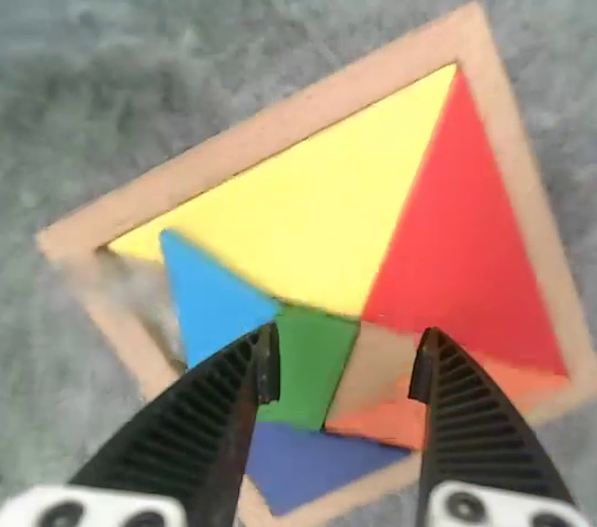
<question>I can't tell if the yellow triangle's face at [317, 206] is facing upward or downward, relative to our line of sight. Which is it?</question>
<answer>downward</answer>
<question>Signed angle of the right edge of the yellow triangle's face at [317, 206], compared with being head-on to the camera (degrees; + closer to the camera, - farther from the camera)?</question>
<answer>-7</answer>
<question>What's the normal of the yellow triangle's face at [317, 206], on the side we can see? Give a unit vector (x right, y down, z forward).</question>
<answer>(0.08, 0.33, -0.94)</answer>
